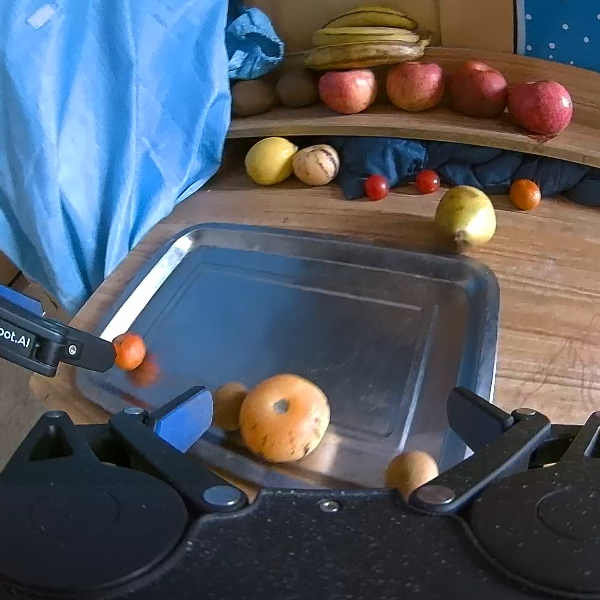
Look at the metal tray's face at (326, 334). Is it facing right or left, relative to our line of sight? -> Left
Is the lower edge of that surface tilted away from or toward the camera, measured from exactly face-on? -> Toward
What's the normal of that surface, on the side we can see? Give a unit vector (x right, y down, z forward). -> [-0.20, -0.66, -0.73]
